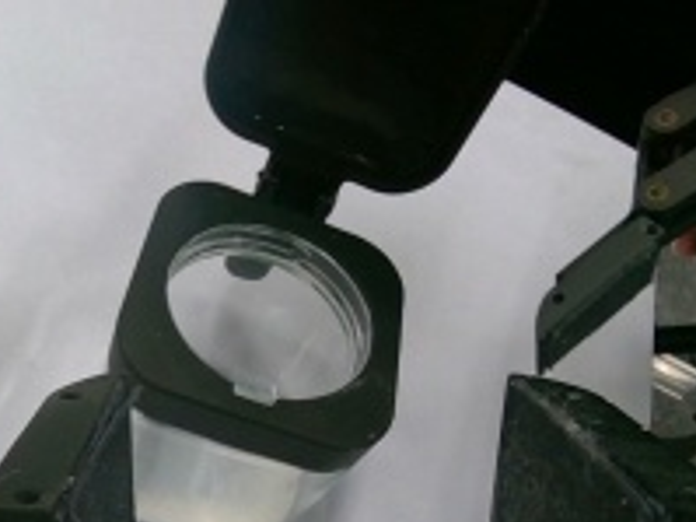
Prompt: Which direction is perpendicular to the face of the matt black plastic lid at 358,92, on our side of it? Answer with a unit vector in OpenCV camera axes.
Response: x=0.01, y=0.58, z=-0.81

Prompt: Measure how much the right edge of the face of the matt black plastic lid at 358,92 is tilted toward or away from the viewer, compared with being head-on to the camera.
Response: 1 degree away

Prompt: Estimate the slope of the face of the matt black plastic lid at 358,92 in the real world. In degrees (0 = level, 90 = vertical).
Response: 78 degrees

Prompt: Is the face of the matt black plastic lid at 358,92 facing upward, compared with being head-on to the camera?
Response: no

